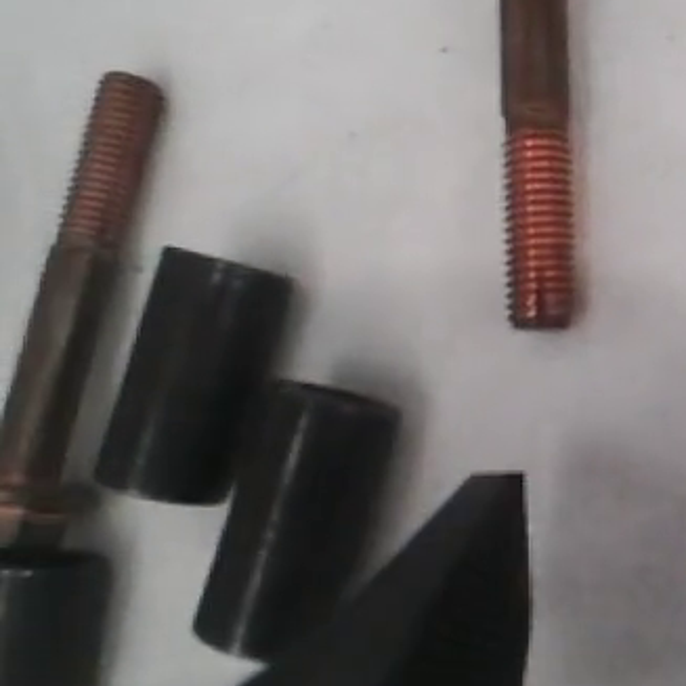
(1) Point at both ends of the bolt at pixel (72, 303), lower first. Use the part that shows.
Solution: (5, 544) and (134, 76)
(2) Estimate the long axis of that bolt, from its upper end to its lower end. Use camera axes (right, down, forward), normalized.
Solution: x=-0.20, y=0.98, z=-0.08
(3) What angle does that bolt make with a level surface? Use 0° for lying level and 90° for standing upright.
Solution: 5°.
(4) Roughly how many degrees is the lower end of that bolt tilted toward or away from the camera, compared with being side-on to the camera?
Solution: 4° toward.
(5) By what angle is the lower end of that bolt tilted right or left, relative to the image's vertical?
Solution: 15° left.
